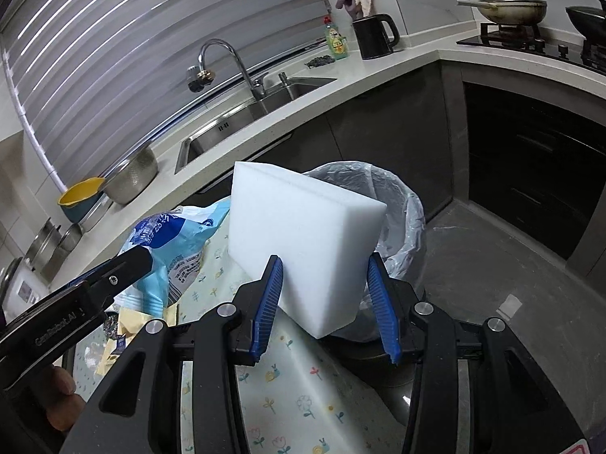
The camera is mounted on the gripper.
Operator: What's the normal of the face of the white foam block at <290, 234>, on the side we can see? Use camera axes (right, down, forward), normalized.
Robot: [-0.74, 0.07, -0.66]
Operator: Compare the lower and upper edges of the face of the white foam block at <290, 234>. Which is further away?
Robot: lower
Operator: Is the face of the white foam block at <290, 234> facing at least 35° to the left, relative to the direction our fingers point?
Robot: yes
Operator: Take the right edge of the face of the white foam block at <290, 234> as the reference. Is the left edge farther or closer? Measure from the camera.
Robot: farther
